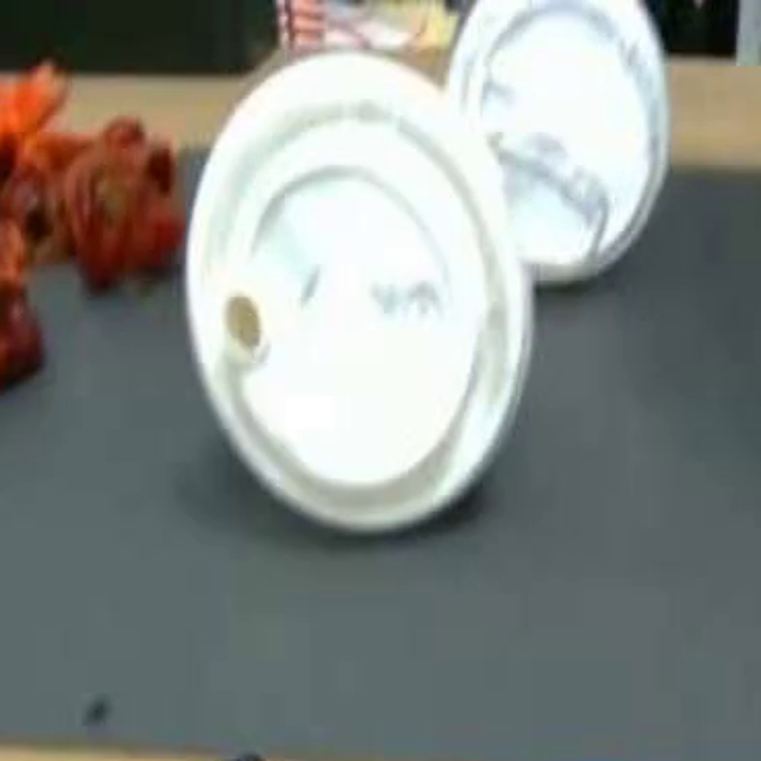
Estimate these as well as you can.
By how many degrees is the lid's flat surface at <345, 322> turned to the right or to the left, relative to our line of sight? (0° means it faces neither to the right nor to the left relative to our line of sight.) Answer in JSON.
{"direction": "left", "degrees": 12}
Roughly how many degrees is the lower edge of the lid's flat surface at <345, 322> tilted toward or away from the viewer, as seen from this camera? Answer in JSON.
{"direction": "none", "degrees": 0}
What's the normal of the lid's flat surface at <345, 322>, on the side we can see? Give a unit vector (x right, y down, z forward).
(-0.17, 0.04, -0.98)
